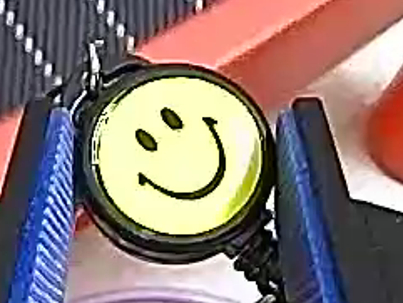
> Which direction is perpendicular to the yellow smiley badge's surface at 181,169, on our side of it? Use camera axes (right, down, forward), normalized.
[0.14, -0.23, -0.96]
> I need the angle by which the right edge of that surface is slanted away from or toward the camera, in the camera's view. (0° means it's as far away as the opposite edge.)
7 degrees away from the camera.
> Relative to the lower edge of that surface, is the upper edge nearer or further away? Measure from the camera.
Further away.
